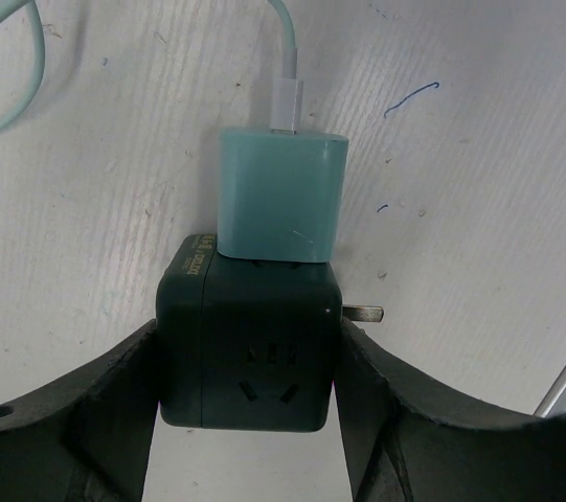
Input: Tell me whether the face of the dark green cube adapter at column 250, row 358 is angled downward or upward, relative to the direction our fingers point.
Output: Upward.
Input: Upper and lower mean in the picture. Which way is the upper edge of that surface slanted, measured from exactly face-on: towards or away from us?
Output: Towards us.
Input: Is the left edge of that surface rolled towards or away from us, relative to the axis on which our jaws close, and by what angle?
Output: 1° towards us.
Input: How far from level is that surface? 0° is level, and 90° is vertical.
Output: 3°.
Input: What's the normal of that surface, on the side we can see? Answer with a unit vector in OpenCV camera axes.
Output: x=0.04, y=0.31, z=-0.95
